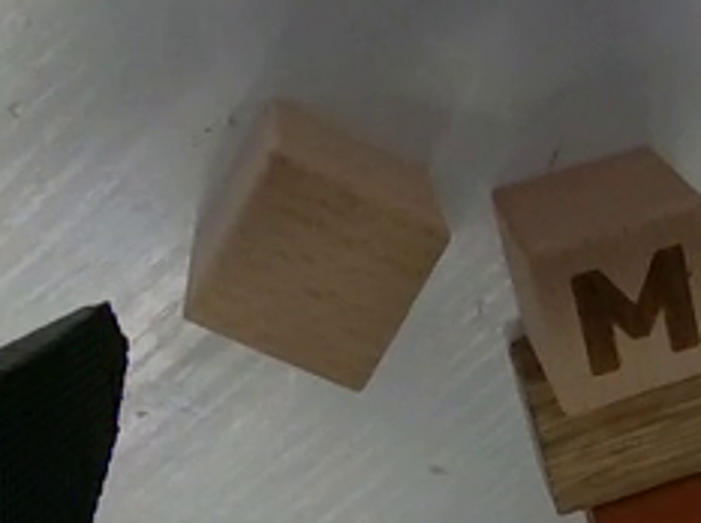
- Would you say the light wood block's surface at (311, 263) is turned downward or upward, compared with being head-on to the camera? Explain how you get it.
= Normal (right, down, forward): x=0.04, y=0.38, z=-0.92
Result: downward
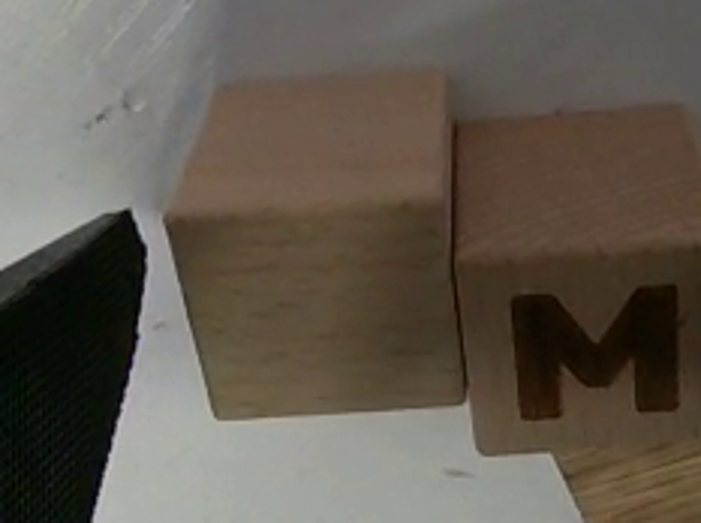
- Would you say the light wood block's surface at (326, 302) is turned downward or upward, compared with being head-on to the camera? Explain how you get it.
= Normal (right, down, forward): x=-0.15, y=0.58, z=-0.80
Result: downward
